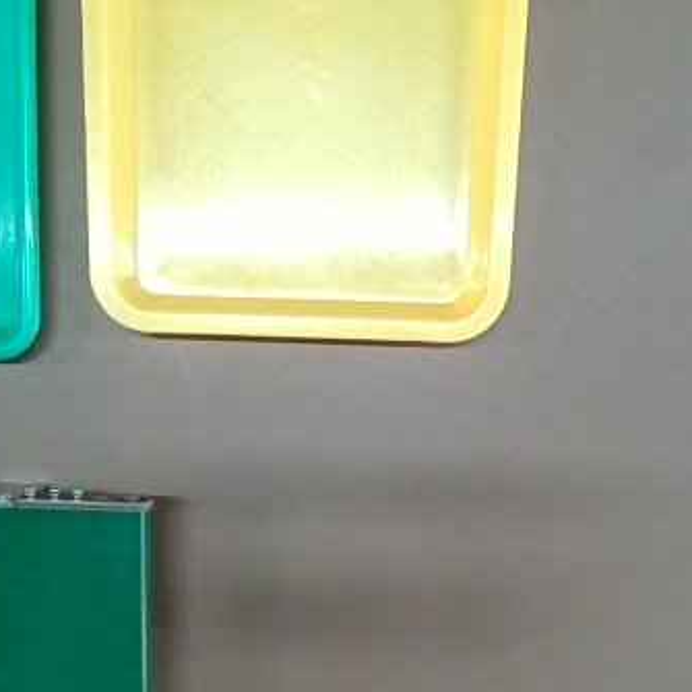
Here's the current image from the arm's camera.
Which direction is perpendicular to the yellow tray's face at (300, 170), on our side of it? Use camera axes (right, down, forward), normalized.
(0.02, 0.01, -1.00)

